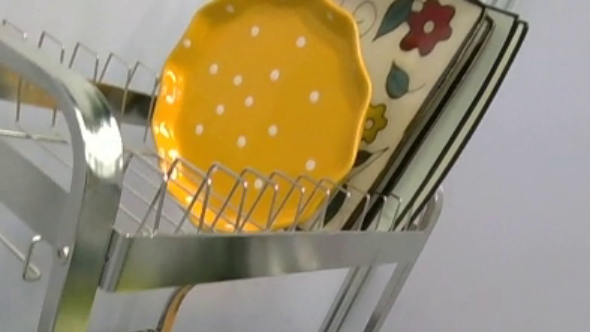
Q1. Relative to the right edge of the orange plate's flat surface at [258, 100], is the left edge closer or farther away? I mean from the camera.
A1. Farther away

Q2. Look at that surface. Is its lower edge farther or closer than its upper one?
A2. Closer

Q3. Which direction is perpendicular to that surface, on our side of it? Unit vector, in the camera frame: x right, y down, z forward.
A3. (-0.48, -0.22, -0.85)

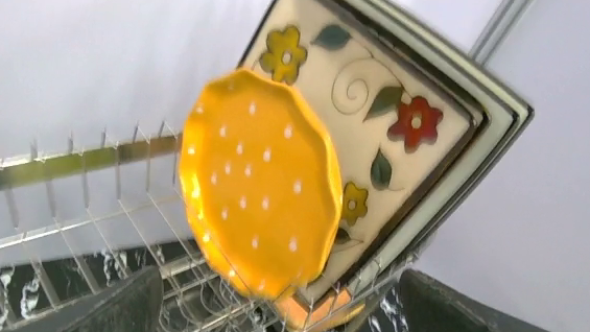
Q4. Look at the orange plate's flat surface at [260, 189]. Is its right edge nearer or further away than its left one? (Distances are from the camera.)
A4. Nearer

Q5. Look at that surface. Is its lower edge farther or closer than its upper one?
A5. Farther

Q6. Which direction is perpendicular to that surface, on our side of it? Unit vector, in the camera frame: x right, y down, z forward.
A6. (-0.66, 0.10, -0.74)

